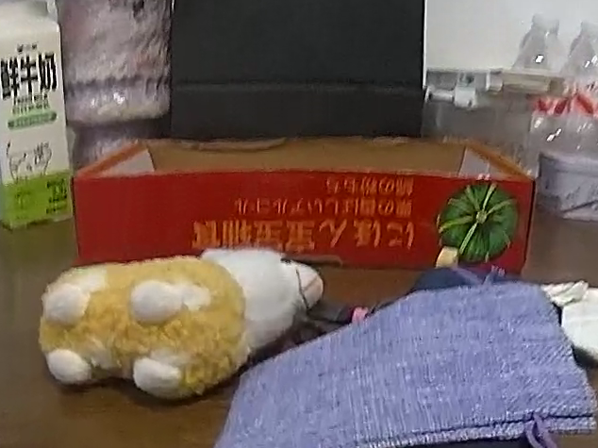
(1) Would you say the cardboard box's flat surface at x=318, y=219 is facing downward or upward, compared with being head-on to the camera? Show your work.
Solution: Normal (right, down, forward): (-0.02, 0.25, -0.97)
Result: Down.
